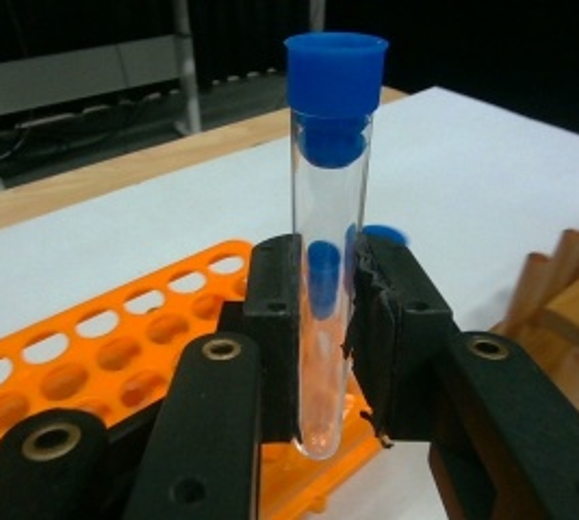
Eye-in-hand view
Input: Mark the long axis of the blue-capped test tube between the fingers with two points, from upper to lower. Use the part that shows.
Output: (335,33) and (315,458)
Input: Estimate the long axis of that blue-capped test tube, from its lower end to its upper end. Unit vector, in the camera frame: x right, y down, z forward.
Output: x=0.00, y=-0.83, z=-0.56
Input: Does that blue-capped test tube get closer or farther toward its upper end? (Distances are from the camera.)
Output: Closer.
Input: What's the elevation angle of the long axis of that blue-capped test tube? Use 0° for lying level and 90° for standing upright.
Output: 85°.
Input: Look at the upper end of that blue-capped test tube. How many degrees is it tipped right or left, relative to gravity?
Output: 2° left.
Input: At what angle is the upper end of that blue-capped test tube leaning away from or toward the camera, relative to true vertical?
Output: 5° away from the camera.
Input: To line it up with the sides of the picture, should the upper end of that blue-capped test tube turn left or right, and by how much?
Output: Turn it 3° left.
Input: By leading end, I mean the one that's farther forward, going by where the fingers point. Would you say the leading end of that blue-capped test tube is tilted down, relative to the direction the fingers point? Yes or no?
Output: Yes.
